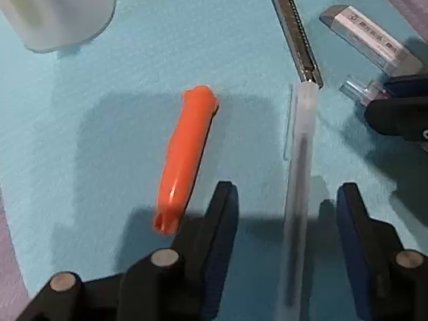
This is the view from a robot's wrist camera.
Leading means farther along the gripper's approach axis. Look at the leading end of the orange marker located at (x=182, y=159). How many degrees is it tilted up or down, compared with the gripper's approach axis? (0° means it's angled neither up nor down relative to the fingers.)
46° up
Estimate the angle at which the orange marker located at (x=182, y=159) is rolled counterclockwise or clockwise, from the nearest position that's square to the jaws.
13° clockwise
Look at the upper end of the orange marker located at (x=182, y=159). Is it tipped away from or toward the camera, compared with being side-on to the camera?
Away
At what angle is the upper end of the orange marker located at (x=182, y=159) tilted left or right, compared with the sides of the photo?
16° right
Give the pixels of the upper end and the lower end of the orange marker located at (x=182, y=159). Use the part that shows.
(x=206, y=86) and (x=162, y=233)
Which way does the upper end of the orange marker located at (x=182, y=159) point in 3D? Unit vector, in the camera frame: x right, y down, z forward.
x=0.25, y=-0.92, z=0.29
